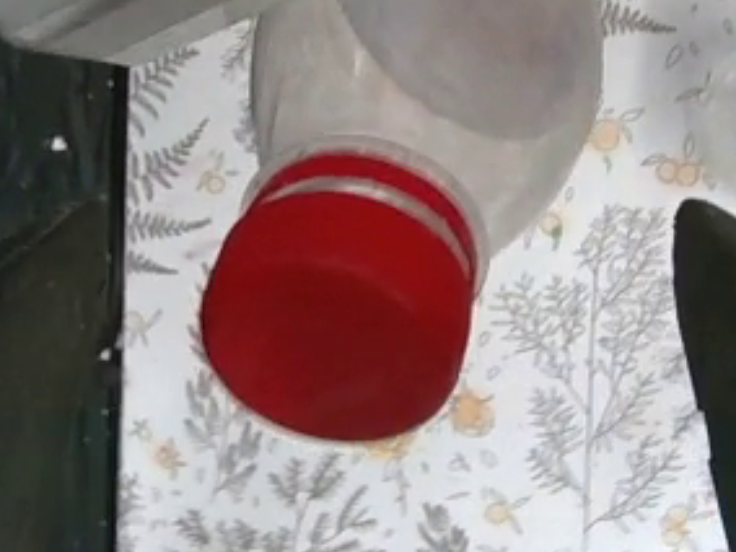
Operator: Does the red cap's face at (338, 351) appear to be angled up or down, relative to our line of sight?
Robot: down
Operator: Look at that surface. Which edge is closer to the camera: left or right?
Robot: the right edge
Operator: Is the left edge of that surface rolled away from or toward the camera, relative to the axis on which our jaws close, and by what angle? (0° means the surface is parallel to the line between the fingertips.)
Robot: 8 deg away from the camera
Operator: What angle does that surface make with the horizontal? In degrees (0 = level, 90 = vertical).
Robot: 11 deg
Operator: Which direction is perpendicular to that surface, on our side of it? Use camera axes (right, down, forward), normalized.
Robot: [-0.16, 0.49, -0.86]
